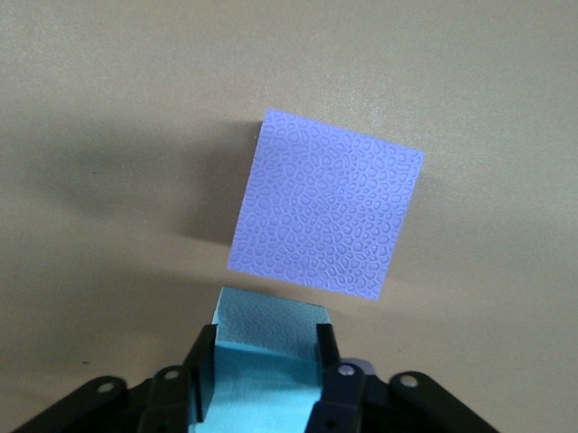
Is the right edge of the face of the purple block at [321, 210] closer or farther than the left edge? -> Farther
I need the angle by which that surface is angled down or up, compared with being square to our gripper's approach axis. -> Down by 4°
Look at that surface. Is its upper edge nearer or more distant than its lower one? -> Nearer
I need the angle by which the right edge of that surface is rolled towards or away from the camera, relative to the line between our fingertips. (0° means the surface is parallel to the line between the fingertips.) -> Away from the camera by 5°
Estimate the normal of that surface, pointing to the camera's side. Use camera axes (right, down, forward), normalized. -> x=0.09, y=0.17, z=-0.98
